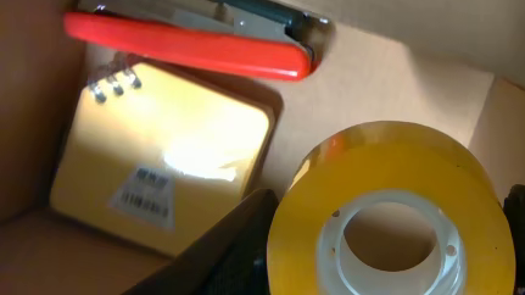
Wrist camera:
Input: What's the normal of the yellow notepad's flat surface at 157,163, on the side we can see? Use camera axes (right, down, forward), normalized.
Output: (-0.27, 0.34, -0.90)
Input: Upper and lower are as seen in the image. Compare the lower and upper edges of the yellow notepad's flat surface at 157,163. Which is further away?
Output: lower
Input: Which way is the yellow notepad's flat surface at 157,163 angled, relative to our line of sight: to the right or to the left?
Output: left
